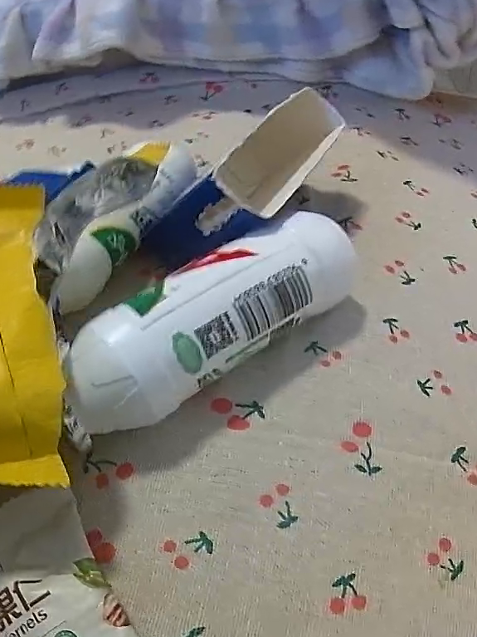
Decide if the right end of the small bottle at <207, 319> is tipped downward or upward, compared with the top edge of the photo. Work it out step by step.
Ends: right <349, 238>; left <70, 411>
Result: Up.
